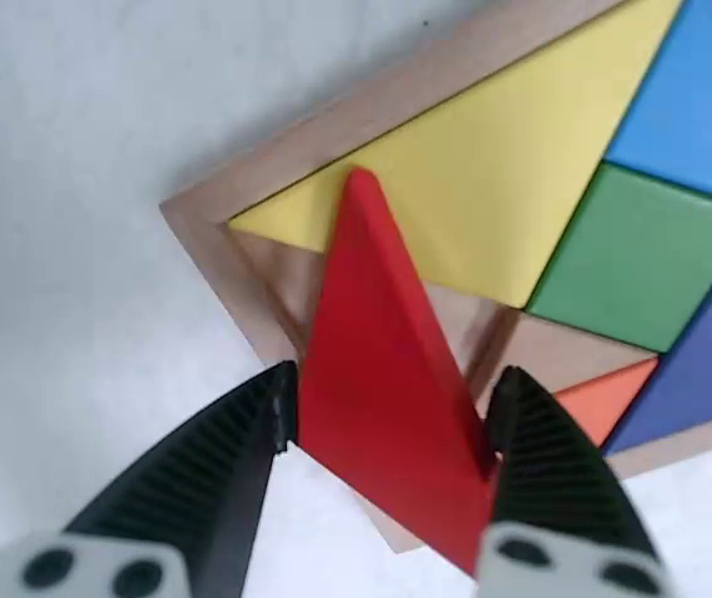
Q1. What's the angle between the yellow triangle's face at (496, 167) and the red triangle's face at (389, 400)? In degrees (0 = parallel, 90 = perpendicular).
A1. 38 degrees

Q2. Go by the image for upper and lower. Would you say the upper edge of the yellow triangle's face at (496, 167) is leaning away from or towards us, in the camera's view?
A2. towards

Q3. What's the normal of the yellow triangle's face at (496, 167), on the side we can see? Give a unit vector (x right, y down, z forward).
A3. (0.04, 0.46, -0.89)

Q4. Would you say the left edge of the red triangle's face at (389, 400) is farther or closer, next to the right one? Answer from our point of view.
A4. farther

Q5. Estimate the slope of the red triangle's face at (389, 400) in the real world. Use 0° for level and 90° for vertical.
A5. 37 degrees

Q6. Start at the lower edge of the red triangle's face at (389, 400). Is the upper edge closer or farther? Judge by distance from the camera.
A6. closer

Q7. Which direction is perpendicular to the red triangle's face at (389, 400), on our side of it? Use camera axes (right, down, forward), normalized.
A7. (-0.58, 0.27, -0.77)

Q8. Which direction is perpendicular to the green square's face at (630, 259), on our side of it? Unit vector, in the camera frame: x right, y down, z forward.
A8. (0.00, 0.46, -0.89)

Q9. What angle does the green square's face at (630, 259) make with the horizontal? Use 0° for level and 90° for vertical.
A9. 1 degree

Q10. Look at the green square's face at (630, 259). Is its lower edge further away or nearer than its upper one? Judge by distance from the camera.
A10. further away

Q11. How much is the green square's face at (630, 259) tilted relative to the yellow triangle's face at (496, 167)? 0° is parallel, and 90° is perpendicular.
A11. 2 degrees

